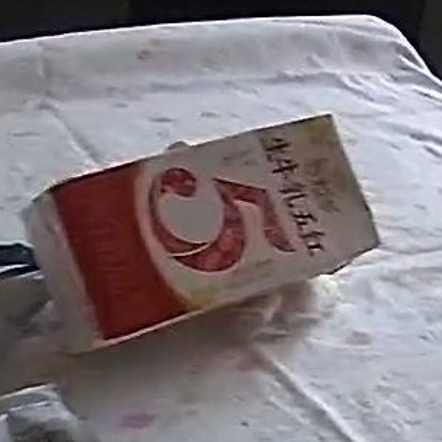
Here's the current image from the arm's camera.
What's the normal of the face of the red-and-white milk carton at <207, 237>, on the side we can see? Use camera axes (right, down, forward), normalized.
(0.46, -0.26, -0.85)
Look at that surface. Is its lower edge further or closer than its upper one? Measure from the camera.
Closer
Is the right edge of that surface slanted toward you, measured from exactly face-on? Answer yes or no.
No
